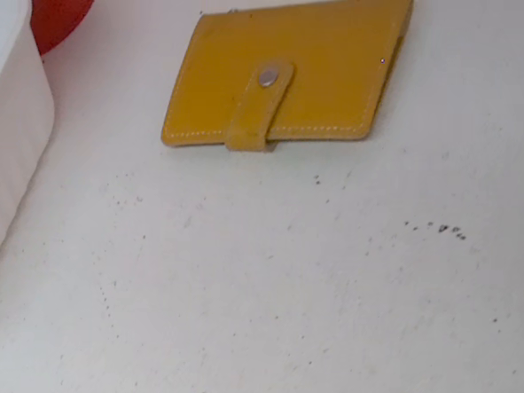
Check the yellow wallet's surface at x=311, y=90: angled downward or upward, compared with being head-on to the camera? Up.
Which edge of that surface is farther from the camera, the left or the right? Left.
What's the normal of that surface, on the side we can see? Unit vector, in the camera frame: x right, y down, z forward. (-0.15, -0.67, -0.72)
